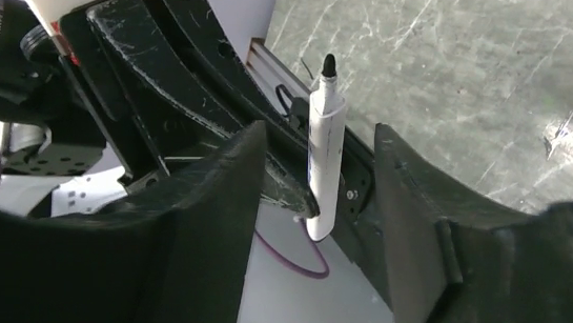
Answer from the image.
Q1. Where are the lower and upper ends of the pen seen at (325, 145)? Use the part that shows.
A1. (323, 241) and (327, 54)

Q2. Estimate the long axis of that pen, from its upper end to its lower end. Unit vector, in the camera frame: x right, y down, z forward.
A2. (0.05, 0.64, 0.77)

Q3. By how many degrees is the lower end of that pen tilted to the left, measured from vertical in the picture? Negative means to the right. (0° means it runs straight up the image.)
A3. 1

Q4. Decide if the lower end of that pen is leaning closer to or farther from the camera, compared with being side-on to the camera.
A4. Farther

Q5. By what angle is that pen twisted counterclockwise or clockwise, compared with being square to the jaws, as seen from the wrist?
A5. 2 degrees CW

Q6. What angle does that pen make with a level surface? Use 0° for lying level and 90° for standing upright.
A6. 24 degrees

